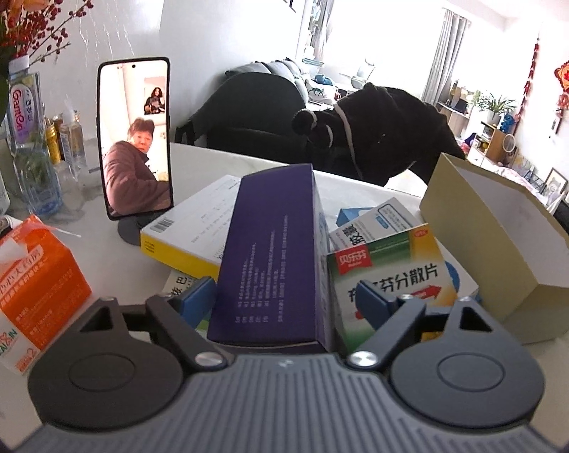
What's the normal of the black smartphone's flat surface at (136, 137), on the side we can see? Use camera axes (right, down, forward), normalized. x=0.52, y=0.37, z=-0.77
